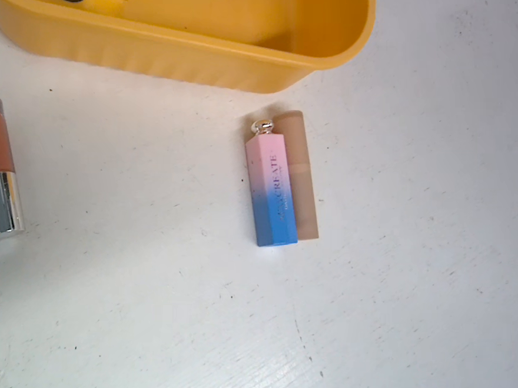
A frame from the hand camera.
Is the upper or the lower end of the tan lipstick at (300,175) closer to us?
The lower end.

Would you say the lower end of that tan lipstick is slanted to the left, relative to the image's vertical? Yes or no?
No.

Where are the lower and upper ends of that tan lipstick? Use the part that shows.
(310,240) and (290,110)

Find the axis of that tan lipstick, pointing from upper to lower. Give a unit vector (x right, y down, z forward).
[0.14, 0.98, -0.11]

